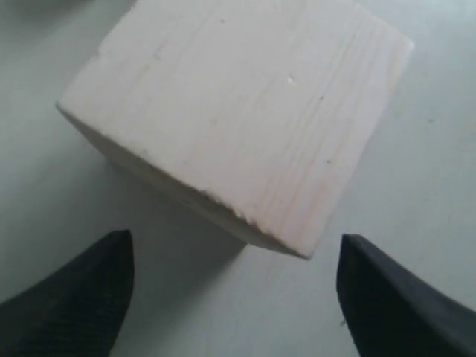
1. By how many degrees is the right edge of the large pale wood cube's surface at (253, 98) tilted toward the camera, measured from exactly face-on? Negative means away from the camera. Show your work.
Normal (right, down, forward): [0.18, -0.16, -0.97]
Result: -14
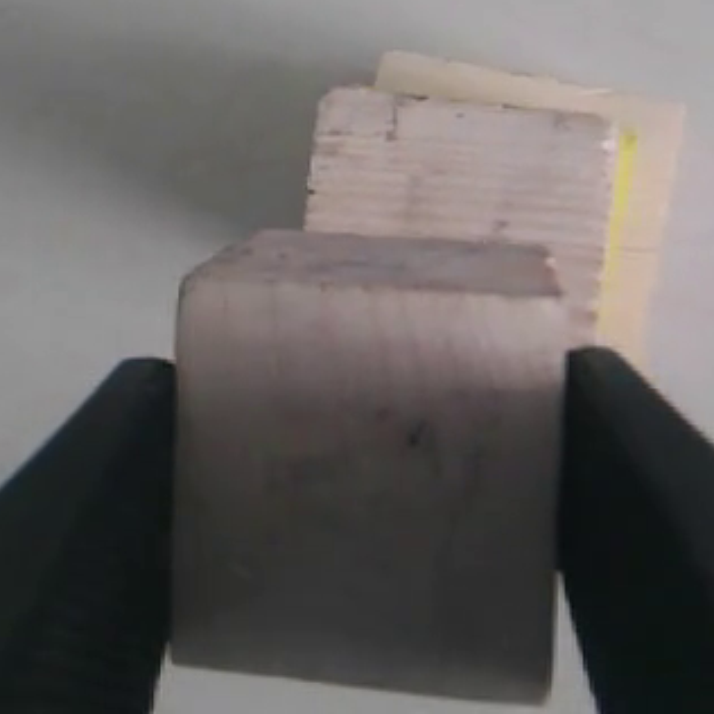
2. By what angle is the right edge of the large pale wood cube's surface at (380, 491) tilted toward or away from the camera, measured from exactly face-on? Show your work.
Normal (right, down, forward): [-0.08, 0.20, -0.98]
Result: toward by 4°
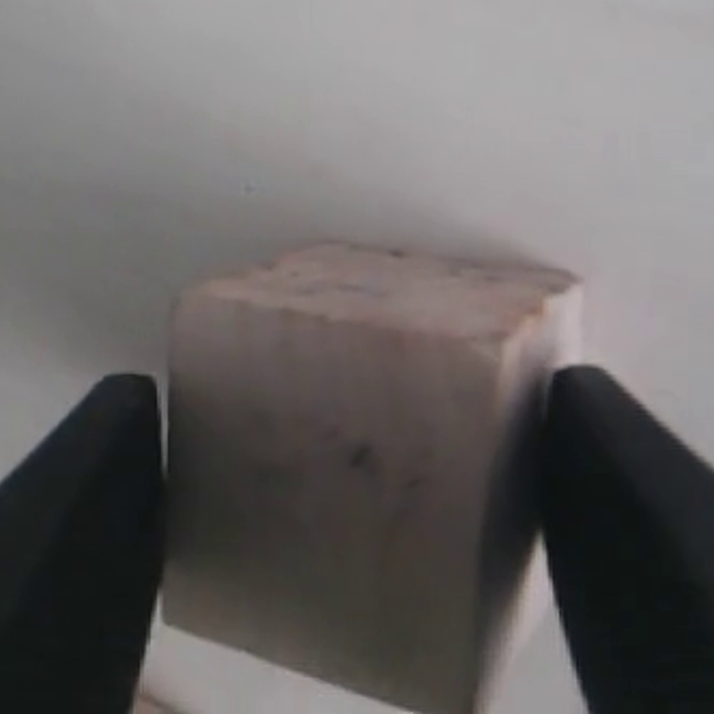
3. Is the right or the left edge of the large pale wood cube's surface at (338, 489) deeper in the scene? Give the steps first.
Normal (right, down, forward): [-0.38, 0.23, -0.90]
Result: left
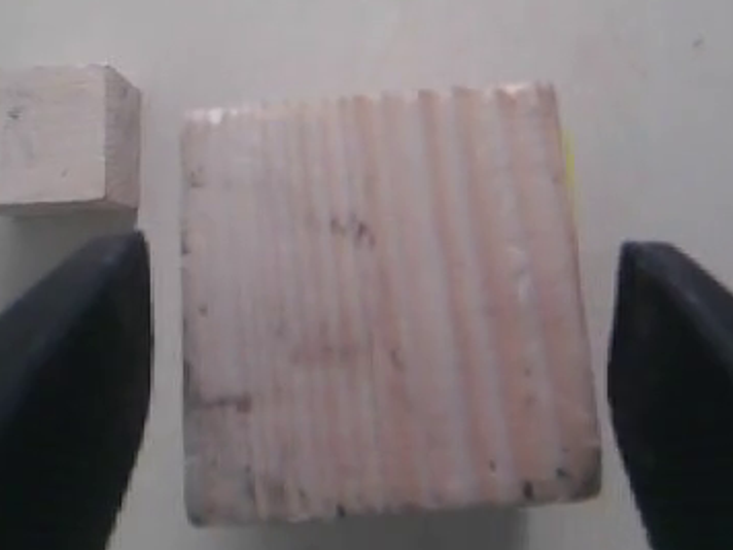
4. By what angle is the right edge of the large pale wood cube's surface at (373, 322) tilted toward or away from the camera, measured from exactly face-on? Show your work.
Normal (right, down, forward): [-0.07, -0.02, -1.00]
Result: toward by 4°
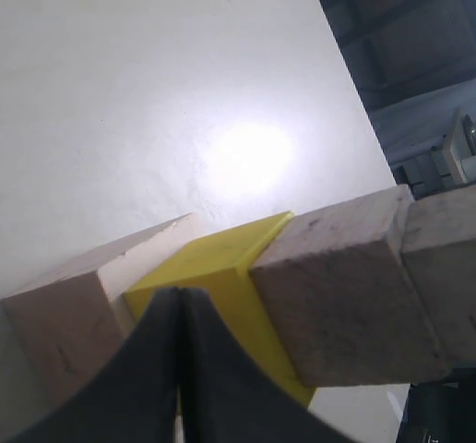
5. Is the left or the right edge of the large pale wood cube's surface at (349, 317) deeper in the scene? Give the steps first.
Normal (right, down, forward): [-0.39, 0.43, -0.81]
Result: left
